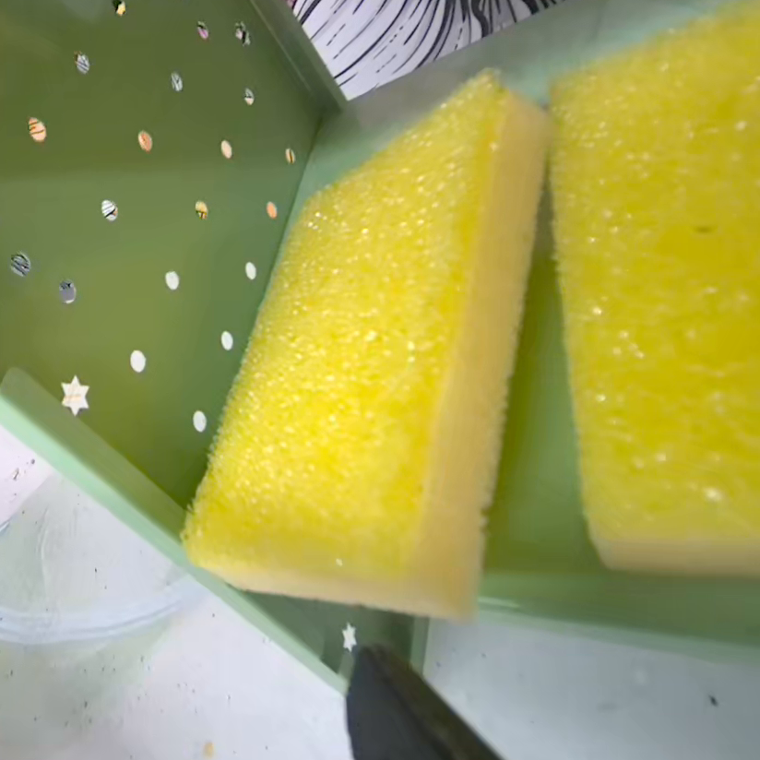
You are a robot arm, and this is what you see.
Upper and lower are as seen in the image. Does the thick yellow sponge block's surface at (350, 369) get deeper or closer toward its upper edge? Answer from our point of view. deeper
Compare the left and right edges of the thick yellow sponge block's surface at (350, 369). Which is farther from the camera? left
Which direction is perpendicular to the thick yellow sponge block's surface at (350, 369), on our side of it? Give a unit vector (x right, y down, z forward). [-0.59, -0.47, -0.66]
